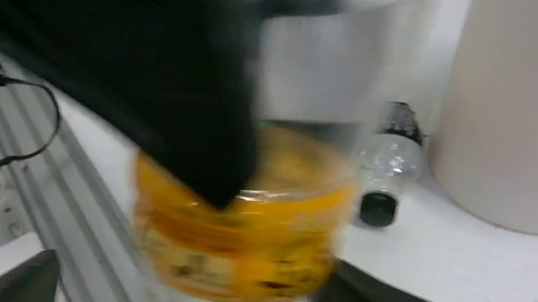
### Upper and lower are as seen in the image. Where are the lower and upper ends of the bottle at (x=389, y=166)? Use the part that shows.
(x=369, y=225) and (x=409, y=104)

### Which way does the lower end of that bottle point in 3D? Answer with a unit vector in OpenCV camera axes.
x=-0.34, y=0.87, z=-0.37

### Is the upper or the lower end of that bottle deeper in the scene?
The upper end

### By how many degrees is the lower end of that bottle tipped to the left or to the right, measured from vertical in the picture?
18° to the left

